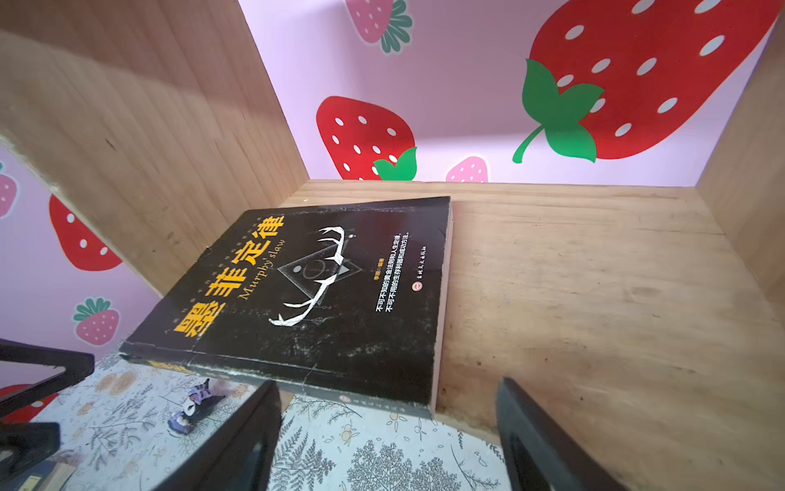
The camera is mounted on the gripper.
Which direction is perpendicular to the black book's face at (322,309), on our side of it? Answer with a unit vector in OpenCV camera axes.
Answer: x=-0.20, y=-0.75, z=-0.64
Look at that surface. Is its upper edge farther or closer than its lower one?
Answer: Farther.
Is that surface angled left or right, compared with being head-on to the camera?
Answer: Left.
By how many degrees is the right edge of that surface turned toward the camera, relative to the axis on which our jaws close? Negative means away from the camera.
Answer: 12
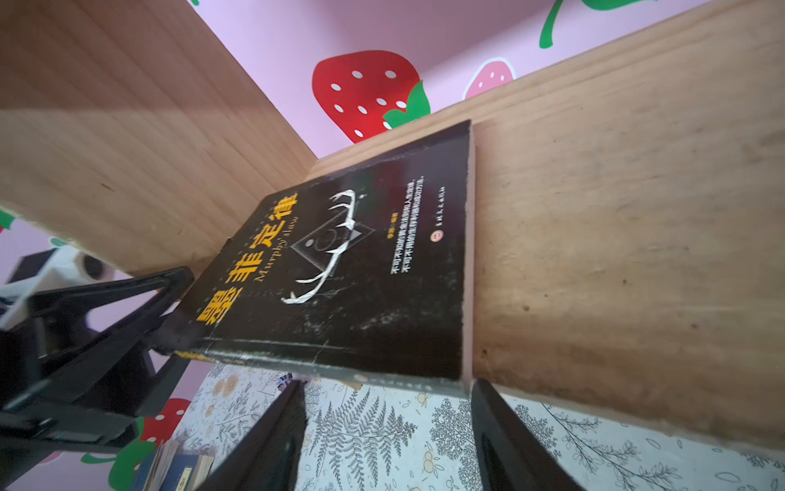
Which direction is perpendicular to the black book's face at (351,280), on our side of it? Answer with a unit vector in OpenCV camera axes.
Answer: x=-0.43, y=-0.65, z=-0.63
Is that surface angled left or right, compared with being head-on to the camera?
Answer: Left.
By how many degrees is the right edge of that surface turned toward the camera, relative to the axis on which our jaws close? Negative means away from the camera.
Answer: 26
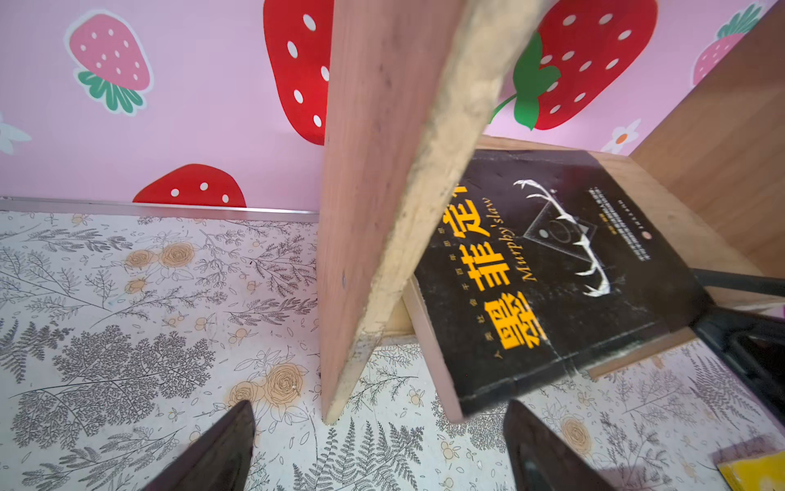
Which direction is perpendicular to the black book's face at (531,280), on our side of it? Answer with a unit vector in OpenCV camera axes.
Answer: x=0.25, y=-0.60, z=-0.76
